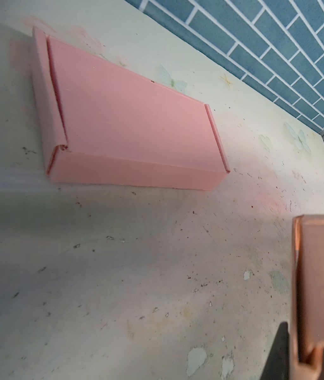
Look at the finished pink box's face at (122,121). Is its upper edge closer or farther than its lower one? Farther.
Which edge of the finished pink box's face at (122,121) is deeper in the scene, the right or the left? The right edge.
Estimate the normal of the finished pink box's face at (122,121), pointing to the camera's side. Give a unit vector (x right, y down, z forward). (0.40, -0.46, -0.79)
